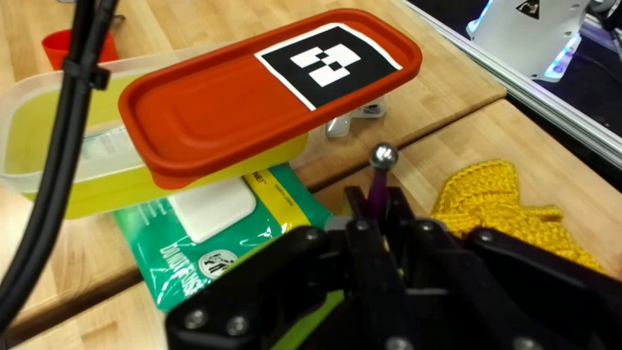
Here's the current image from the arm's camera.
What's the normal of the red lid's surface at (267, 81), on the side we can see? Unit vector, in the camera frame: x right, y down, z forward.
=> [0.00, -0.63, -0.78]
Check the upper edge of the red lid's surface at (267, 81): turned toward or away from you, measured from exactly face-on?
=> Away from me.
